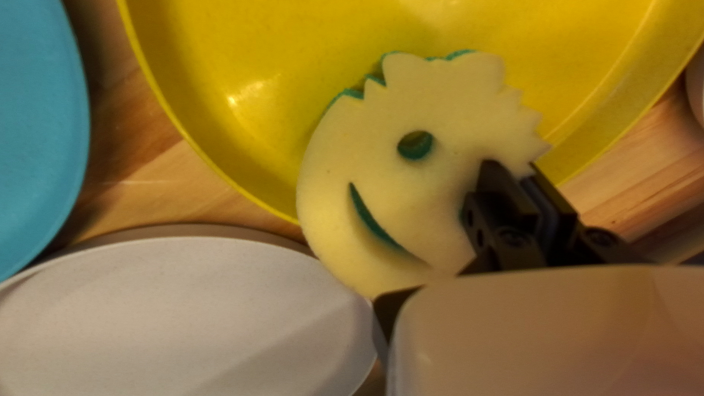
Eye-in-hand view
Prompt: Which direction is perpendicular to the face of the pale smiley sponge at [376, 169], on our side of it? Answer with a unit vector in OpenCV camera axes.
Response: [-0.02, 0.34, -0.94]

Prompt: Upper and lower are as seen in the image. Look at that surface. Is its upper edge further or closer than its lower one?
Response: closer

